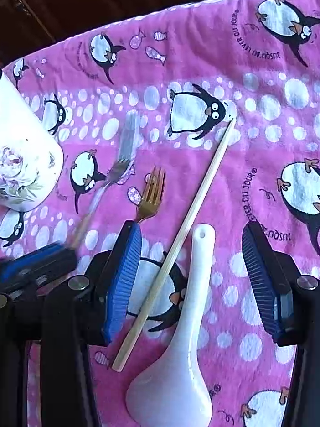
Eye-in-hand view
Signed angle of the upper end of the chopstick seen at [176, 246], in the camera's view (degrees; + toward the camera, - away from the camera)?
-6
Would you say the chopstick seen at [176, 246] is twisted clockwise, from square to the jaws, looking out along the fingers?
yep
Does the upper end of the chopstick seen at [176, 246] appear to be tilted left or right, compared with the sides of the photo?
right
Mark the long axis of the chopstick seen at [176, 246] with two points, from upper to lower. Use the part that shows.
[235, 118] and [114, 370]
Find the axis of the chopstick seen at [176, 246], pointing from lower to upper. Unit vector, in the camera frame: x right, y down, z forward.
[0.44, -0.88, 0.15]
